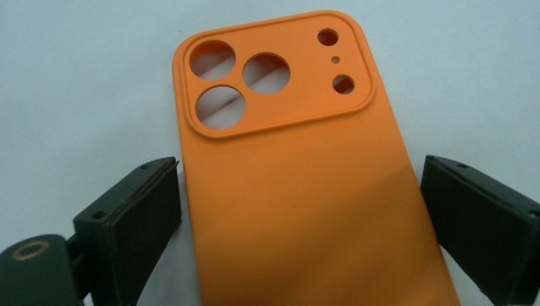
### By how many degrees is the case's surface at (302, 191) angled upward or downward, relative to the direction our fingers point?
32° up

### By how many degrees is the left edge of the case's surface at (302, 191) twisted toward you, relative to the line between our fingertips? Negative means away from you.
0

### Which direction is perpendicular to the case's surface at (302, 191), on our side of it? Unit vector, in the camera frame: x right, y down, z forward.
[0.00, -0.25, -0.97]

